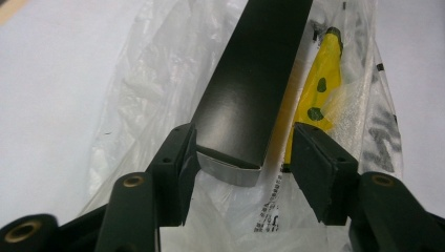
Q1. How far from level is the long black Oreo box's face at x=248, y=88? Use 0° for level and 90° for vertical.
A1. 1 degree

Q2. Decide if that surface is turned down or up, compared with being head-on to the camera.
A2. up

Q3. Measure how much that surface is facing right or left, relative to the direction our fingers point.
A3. 4 degrees left

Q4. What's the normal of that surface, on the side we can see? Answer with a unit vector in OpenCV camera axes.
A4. [-0.06, -0.39, -0.92]

